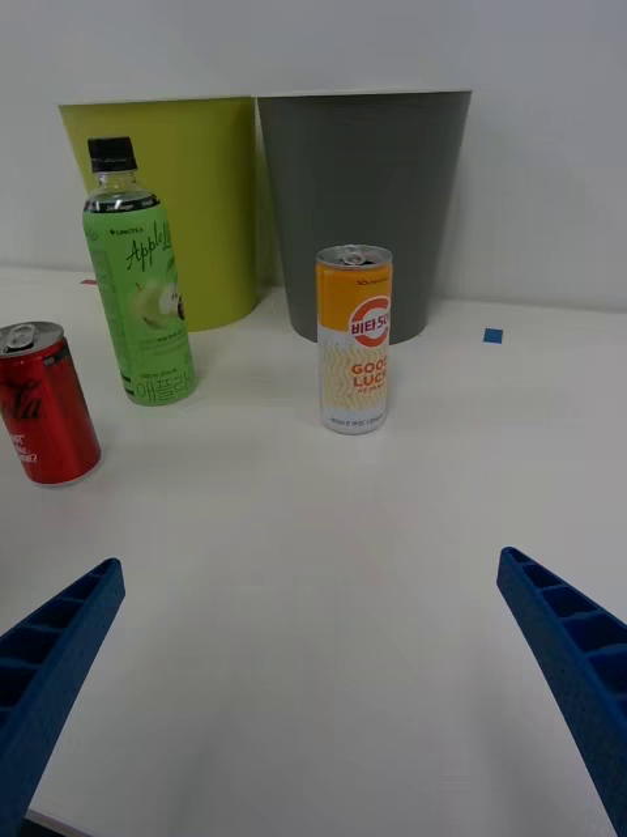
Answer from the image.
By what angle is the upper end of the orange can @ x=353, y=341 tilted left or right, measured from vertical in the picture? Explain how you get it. Ends: upper x=356, y=244; lower x=351, y=433
Result: 1 degree right
